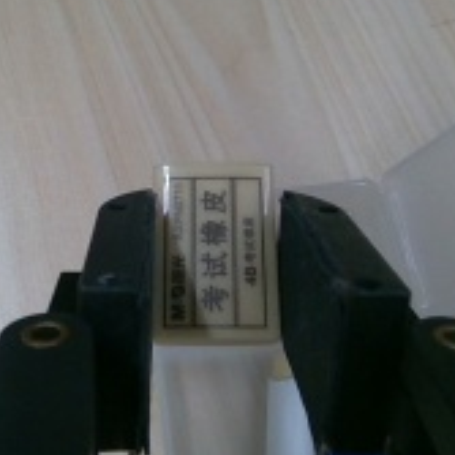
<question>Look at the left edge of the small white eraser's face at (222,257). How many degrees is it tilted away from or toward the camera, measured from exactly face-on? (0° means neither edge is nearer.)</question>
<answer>Toward by 7 deg</answer>
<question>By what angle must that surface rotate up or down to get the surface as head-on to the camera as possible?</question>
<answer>Turn it down by 9 deg</answer>
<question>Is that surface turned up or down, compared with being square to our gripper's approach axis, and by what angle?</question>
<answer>Up by 33 deg</answer>
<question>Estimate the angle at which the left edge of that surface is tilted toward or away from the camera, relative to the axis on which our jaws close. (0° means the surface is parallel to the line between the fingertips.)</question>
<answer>0 deg</answer>
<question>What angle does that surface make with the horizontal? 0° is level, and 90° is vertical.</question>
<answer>7 deg</answer>
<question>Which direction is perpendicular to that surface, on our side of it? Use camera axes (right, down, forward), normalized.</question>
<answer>x=0.12, y=-0.21, z=-0.97</answer>
